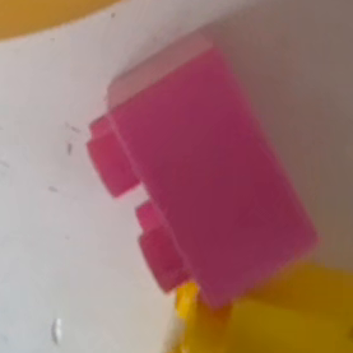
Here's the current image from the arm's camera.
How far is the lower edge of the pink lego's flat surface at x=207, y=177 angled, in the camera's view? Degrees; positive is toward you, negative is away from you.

-14

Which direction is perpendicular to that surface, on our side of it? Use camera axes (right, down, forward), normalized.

x=0.08, y=0.23, z=-0.97

